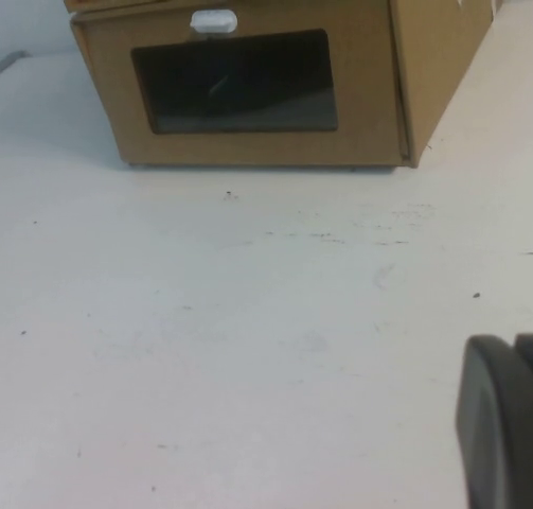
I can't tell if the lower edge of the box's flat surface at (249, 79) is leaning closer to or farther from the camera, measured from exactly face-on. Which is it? farther
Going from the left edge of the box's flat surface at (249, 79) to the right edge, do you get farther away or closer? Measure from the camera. closer
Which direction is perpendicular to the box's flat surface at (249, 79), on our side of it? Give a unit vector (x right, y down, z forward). x=-0.45, y=0.62, z=-0.65
